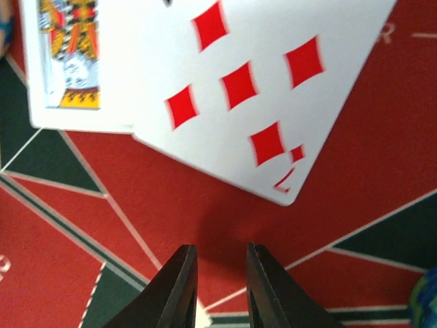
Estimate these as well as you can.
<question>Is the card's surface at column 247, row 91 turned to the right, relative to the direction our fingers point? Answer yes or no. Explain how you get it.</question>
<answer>Normal (right, down, forward): x=-0.24, y=0.21, z=-0.95
Fingers: x=0.01, y=-0.42, z=0.91
Result: no</answer>
